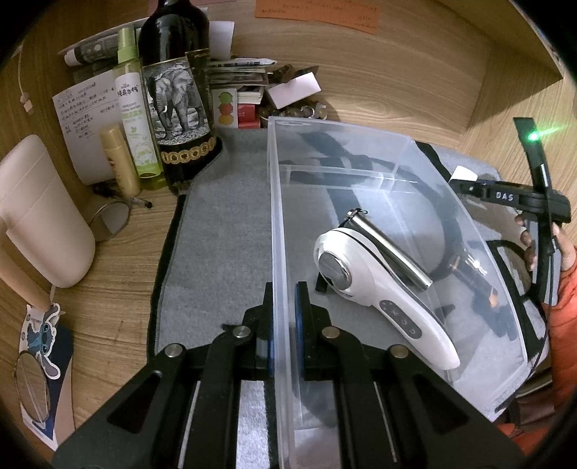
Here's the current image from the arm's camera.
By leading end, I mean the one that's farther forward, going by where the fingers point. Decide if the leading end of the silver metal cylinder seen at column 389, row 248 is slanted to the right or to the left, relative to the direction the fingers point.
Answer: to the left
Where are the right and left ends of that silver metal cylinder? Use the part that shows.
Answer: column 429, row 287 and column 348, row 211
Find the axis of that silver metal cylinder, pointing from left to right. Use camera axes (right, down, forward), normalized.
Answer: (0.66, 0.66, -0.36)
